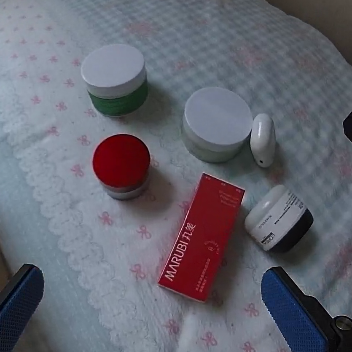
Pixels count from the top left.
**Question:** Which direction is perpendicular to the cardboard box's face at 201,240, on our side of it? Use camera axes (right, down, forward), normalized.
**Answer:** [0.09, -0.41, -0.91]

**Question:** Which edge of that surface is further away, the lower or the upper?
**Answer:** the upper edge

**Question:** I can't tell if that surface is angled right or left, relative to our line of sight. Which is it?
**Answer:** right

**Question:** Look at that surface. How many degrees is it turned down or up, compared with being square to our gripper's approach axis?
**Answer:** up by 35°

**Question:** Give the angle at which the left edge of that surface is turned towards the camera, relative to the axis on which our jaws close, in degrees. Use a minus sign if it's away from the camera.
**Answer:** 0

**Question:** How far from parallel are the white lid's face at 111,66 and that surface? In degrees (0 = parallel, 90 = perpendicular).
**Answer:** 4°

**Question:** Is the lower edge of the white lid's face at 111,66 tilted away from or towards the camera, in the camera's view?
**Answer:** towards the camera

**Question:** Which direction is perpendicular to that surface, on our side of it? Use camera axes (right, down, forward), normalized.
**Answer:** [0.05, -0.35, -0.94]

